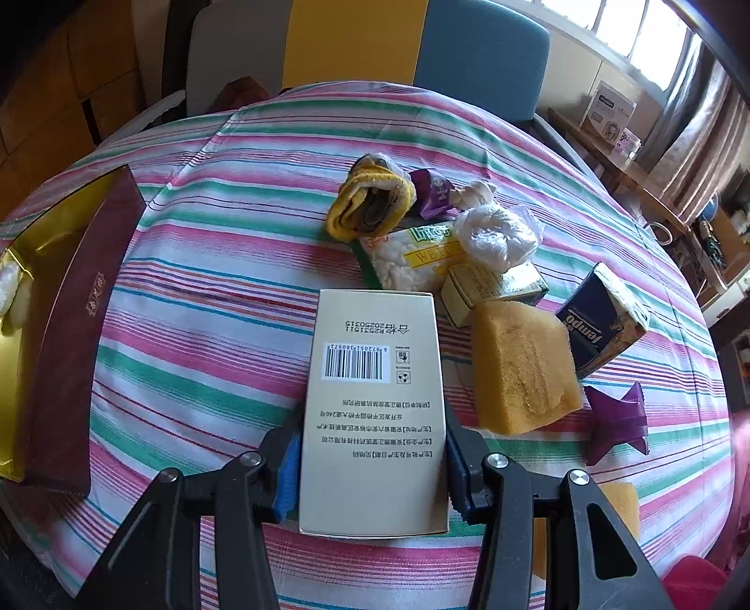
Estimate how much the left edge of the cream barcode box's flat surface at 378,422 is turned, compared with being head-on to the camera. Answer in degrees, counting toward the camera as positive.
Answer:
2
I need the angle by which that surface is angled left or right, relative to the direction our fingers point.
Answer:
1 degree right
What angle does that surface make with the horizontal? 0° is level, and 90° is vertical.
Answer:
7 degrees
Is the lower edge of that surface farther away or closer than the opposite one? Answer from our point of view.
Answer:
closer
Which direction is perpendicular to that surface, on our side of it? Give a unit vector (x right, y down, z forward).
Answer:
(0.02, -0.54, -0.84)
